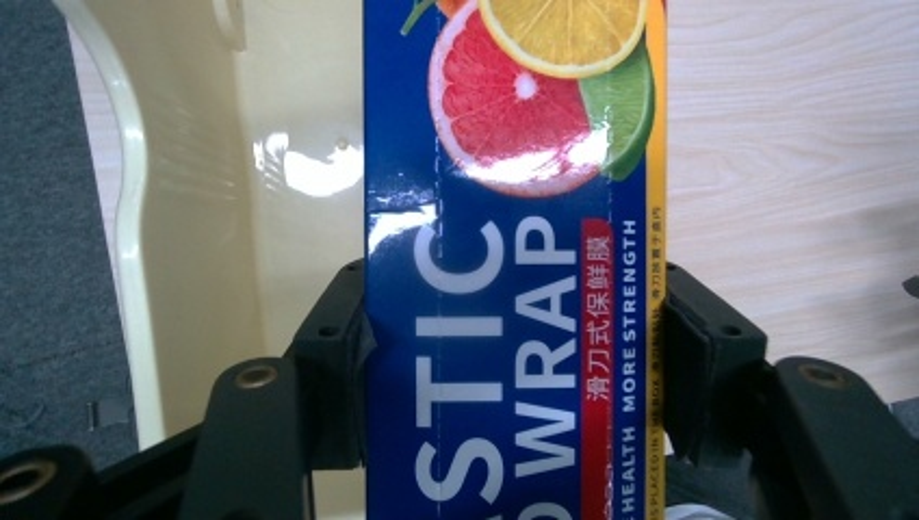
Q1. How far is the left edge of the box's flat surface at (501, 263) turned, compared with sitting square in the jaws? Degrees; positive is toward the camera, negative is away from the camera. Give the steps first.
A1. Normal (right, down, forward): [0.03, 0.01, -1.00]
Line between the fingertips: [1.00, 0.00, 0.00]
Result: 2

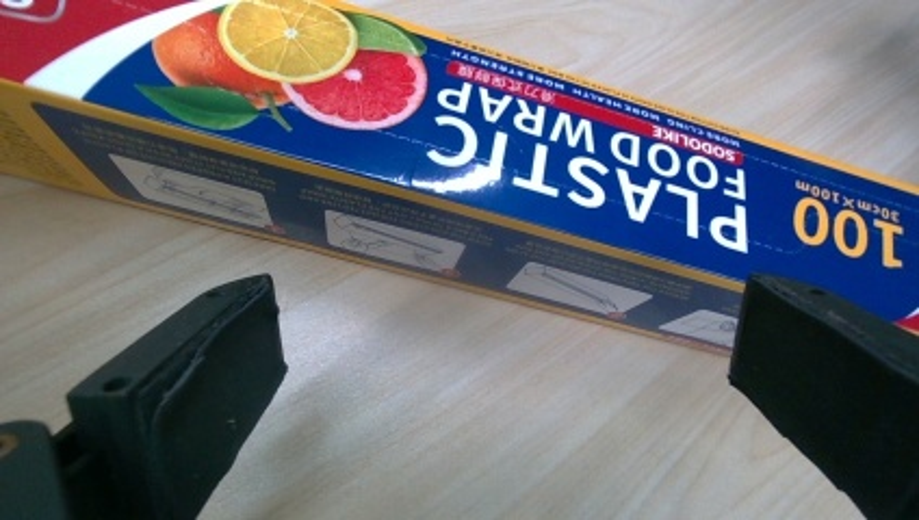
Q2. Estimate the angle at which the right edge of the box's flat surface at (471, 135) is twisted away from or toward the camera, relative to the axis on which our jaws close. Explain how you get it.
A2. Normal (right, down, forward): [0.21, -0.35, -0.91]
Line between the fingertips: [1.00, 0.00, 0.00]
Result: 12 degrees away

